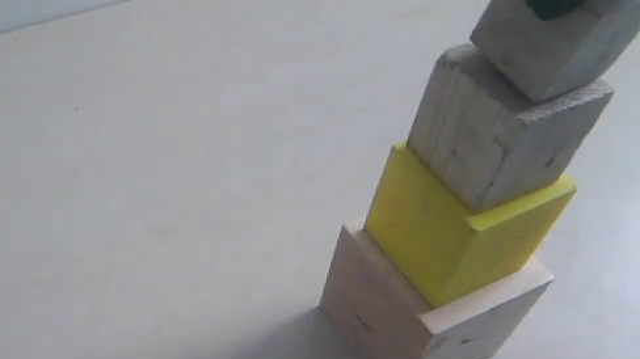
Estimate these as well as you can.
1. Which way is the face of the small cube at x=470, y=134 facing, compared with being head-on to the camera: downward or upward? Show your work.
Normal (right, down, forward): [-0.80, 0.29, -0.53]
Result: downward
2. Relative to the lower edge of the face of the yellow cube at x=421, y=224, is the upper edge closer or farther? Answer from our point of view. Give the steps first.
Normal (right, down, forward): [-0.81, 0.29, -0.50]
Result: closer
